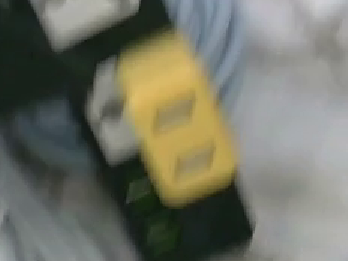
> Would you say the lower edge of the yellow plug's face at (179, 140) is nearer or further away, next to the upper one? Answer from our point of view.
Further away.
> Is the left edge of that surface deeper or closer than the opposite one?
Closer.
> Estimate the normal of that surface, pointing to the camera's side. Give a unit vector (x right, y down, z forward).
(0.22, 0.17, -0.96)
